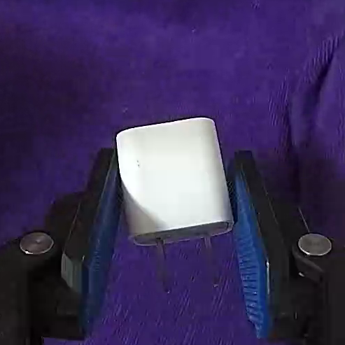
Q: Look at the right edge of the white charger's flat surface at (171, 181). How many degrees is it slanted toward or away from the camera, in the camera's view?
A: toward by 7°
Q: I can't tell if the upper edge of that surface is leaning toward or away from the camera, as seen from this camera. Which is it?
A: away
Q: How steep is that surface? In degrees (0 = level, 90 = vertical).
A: 7°
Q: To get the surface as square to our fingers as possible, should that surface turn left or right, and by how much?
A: turn it right by 9°
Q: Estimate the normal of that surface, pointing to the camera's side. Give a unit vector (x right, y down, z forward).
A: [-0.12, -0.22, -0.97]
